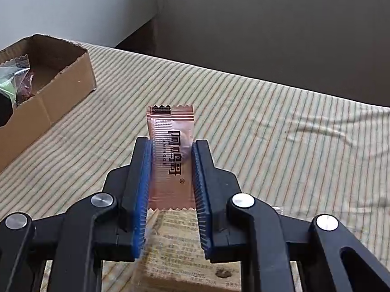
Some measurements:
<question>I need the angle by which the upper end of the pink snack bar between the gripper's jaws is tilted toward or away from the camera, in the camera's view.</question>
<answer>1° away</answer>
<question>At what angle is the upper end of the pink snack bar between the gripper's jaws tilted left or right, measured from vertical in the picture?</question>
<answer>1° left</answer>
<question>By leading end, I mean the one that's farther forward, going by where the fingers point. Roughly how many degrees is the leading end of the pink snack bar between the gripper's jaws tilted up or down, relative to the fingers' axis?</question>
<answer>58° up</answer>
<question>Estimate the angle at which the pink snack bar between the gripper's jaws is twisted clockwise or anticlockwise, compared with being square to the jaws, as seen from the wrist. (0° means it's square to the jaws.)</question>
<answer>1° anticlockwise</answer>
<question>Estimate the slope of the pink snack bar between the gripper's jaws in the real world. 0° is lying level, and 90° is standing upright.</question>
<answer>36°</answer>
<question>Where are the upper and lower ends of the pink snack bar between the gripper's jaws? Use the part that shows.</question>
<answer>column 170, row 104 and column 171, row 209</answer>
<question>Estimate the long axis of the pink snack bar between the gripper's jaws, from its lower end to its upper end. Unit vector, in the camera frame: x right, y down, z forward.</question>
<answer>[-0.03, -1.00, 0.06]</answer>
